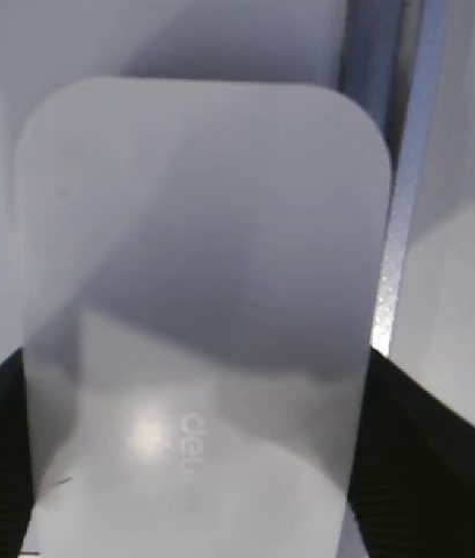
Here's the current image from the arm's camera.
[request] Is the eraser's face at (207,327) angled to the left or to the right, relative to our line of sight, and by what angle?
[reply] to the right by 1°
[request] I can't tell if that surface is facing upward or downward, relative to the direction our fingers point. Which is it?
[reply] upward
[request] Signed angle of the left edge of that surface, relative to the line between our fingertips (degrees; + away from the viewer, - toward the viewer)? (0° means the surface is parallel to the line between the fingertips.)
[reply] 2
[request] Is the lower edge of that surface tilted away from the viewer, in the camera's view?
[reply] yes
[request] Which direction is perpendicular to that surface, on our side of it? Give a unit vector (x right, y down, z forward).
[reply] (0.07, 0.31, -0.95)
